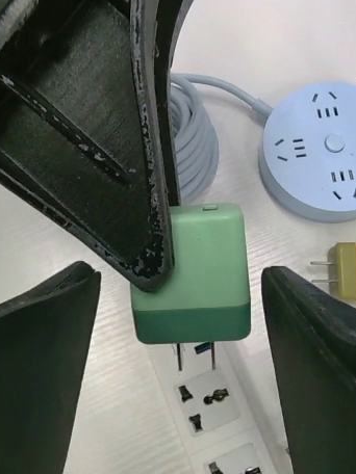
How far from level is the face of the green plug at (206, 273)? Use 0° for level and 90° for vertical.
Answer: 22 degrees.
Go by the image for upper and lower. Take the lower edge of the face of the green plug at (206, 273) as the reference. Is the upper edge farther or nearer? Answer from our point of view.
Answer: Nearer.
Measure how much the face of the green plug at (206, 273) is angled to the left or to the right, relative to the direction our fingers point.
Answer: 5 degrees to the left.
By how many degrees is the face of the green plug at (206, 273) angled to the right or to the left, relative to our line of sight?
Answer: 0 degrees.
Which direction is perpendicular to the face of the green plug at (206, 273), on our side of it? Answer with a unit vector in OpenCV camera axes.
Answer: [-0.08, 0.14, -0.99]
